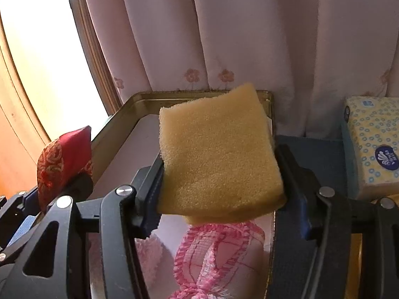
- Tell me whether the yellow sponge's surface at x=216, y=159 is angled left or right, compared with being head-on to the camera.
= left
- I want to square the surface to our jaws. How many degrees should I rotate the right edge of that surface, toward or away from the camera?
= turn it 7 deg away from the camera
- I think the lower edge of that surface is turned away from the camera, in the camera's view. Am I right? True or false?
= false
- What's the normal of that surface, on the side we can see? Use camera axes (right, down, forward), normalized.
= [-0.22, -0.40, -0.89]
